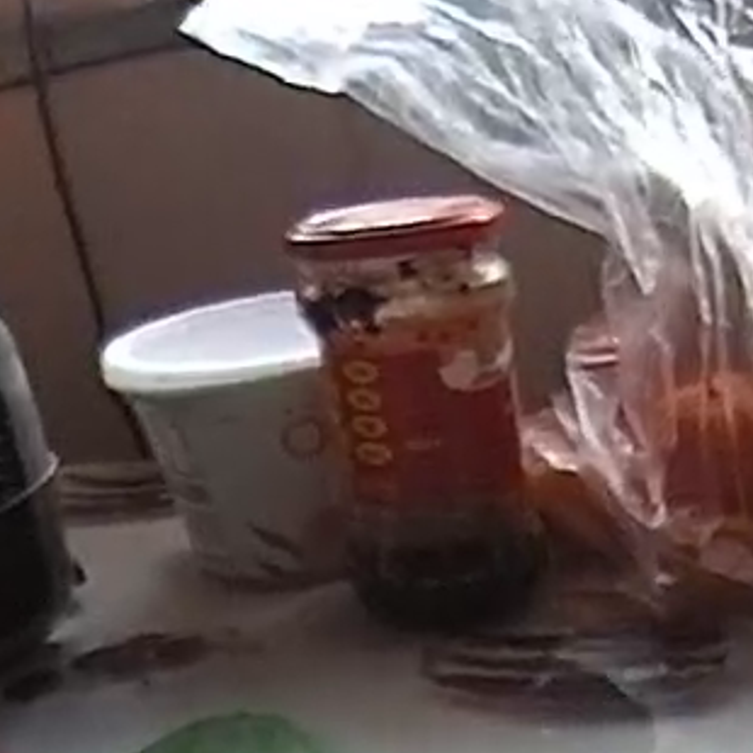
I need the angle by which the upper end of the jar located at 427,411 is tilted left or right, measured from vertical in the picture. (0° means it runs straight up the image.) 7 deg left
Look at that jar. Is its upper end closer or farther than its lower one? closer
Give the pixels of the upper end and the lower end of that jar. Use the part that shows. 398,199 and 452,625
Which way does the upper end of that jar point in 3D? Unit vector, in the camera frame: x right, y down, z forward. (-0.12, -0.96, -0.24)
